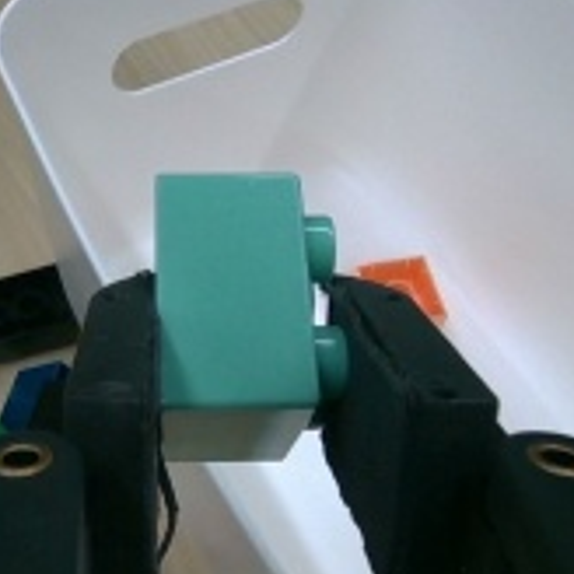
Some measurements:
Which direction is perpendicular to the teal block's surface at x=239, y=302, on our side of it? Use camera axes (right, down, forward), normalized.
(0.08, -0.41, -0.91)
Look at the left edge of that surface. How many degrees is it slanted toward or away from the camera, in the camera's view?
2° toward.
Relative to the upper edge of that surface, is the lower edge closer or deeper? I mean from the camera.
Closer.
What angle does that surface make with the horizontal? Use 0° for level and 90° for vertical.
9°.
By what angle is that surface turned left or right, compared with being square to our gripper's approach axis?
4° left.
